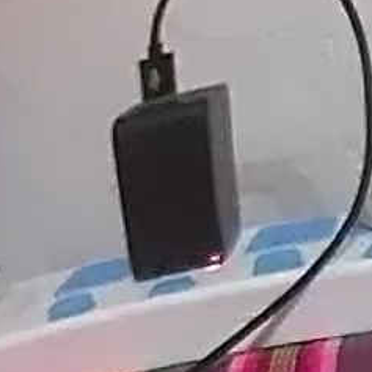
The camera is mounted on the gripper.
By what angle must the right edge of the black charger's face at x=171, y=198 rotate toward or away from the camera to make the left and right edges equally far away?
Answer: Turn it away from the camera by 10 degrees
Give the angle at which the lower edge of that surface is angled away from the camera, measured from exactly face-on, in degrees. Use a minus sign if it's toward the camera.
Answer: 15
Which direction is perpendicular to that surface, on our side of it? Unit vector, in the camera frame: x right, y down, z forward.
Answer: (-0.16, 0.25, -0.95)
